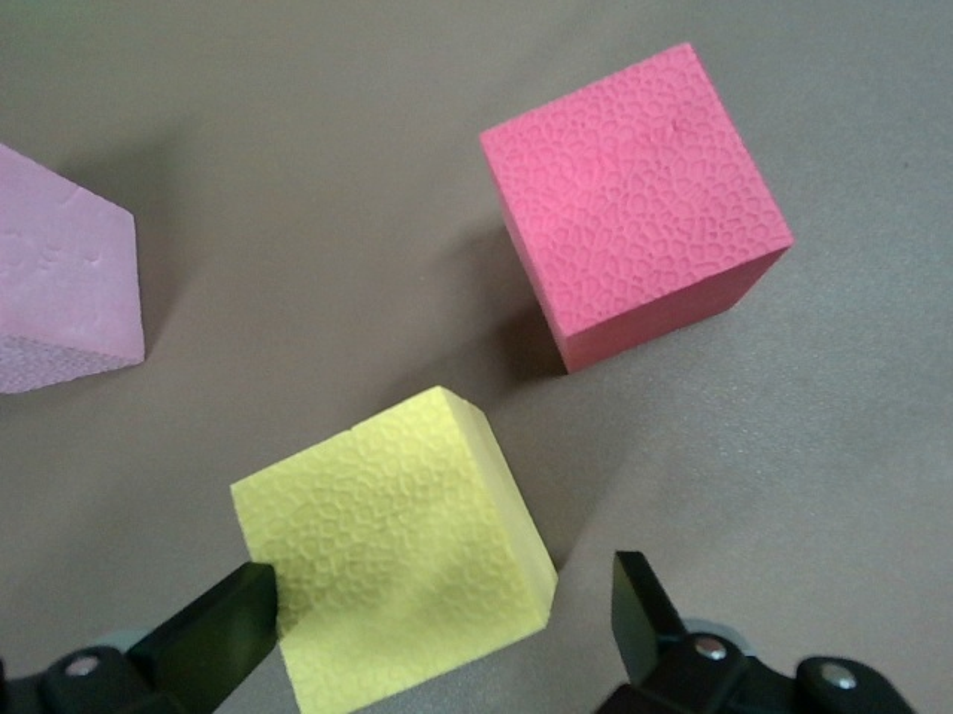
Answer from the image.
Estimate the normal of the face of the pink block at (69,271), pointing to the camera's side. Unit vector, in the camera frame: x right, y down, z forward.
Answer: (0.97, -0.20, -0.13)
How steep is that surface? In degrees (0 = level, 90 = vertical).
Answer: 90 degrees
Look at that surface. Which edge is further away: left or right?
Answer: right
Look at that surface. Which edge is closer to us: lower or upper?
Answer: lower
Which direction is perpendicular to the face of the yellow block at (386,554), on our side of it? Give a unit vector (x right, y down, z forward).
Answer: (-0.16, -0.23, -0.96)
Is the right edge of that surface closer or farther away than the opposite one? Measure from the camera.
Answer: closer
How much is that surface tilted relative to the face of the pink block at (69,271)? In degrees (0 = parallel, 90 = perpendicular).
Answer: 90 degrees
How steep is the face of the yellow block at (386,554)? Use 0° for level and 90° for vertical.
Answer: 4 degrees
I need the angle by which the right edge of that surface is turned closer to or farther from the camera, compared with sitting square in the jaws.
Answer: closer by 8 degrees
